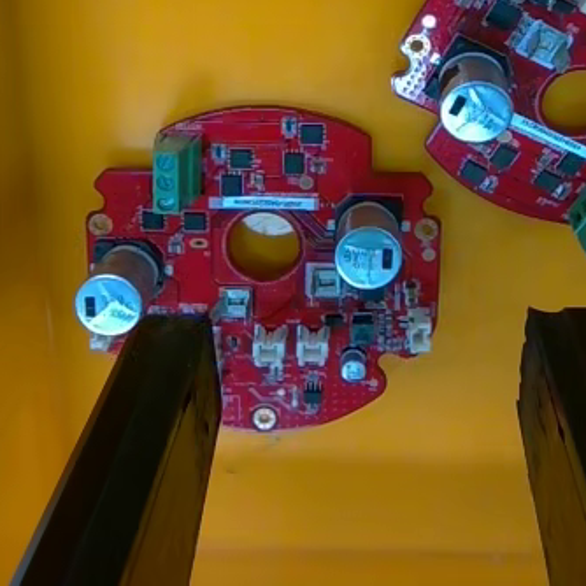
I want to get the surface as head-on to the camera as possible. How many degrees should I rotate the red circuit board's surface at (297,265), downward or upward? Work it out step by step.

Normal (right, down, forward): (-0.08, 0.50, -0.86)
Result: turn it up by 28°

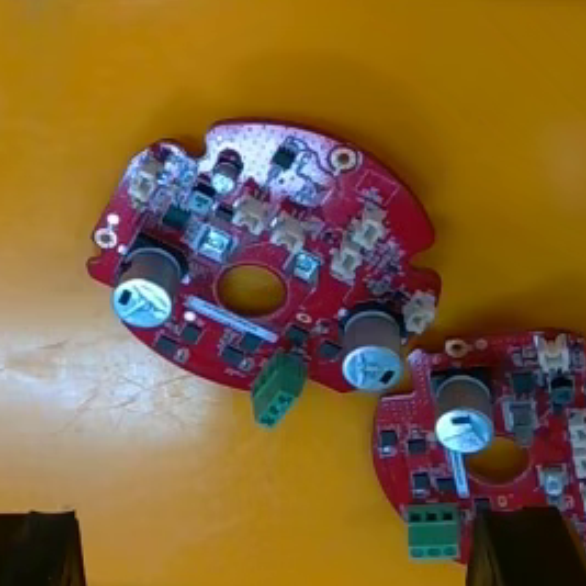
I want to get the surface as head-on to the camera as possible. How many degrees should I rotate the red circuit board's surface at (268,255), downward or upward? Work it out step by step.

Normal (right, down, forward): (-0.09, 0.65, -0.76)
Result: turn it up by 38°

